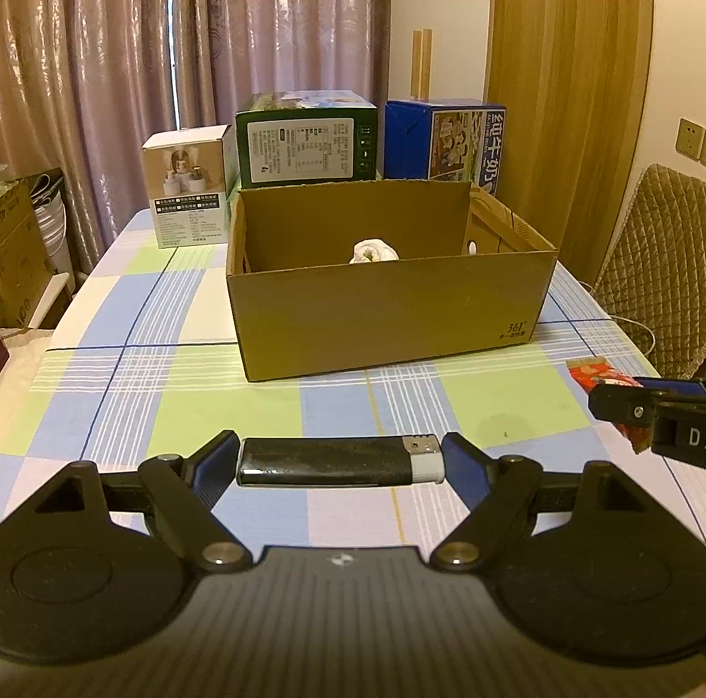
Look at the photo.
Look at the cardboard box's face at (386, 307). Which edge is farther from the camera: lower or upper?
lower

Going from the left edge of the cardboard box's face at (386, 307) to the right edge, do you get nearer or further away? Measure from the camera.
further away

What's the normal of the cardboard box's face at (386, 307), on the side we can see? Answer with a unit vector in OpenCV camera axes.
[0.22, 0.67, -0.71]

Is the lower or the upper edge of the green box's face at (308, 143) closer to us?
upper

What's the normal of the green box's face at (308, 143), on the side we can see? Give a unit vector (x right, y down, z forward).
[0.13, 0.65, -0.74]

